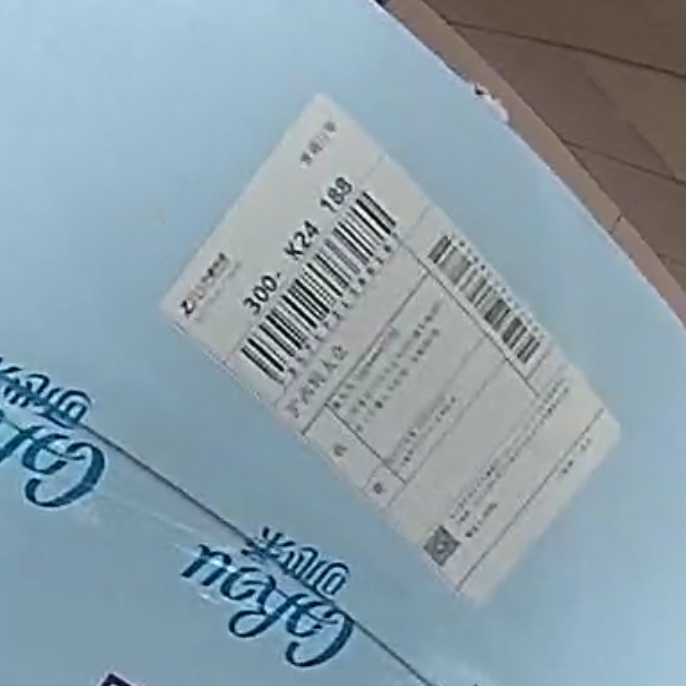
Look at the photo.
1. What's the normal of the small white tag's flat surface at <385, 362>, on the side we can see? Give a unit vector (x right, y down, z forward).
[0.46, 0.22, -0.86]
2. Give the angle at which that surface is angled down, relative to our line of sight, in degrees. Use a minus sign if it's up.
16
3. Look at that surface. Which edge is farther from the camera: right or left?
The right edge.
